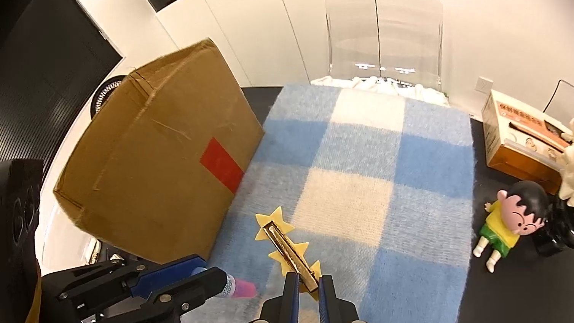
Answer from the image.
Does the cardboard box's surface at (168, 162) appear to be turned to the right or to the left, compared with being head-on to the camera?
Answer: right
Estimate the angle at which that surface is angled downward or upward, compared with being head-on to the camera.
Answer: 5° down
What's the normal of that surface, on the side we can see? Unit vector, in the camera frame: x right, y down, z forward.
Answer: (0.89, 0.12, -0.43)
